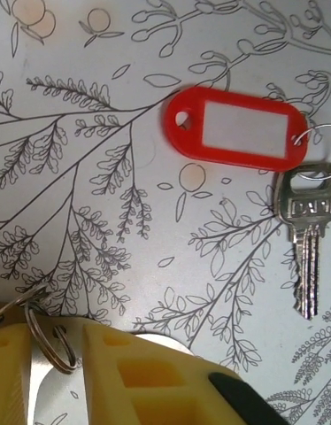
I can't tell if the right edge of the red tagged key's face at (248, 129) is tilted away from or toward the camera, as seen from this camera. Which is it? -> Away.
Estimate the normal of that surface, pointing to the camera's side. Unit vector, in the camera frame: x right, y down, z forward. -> (0.45, -0.01, -0.89)
